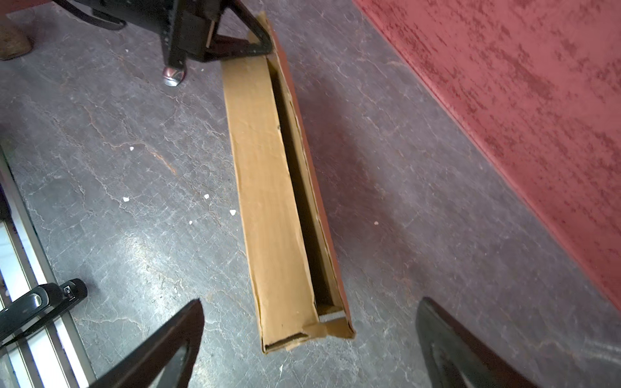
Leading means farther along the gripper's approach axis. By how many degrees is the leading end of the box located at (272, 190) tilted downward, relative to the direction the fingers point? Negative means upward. -48
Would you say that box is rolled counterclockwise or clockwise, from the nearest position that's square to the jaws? CCW
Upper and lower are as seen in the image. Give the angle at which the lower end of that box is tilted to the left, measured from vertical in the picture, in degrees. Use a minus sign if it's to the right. -11
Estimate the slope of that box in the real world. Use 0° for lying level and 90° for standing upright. 1°
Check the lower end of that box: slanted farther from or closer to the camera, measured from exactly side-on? Closer
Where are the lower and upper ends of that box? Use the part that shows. (305, 355) and (238, 17)
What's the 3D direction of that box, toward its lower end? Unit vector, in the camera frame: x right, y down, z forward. [0.25, 0.94, -0.25]
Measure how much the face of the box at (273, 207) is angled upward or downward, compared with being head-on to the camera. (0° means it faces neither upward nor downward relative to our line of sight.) Up by 14°
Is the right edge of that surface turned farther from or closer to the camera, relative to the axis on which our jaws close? Farther
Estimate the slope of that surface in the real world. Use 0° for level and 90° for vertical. 2°
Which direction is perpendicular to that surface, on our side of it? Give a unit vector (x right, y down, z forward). [0.19, -0.30, -0.94]
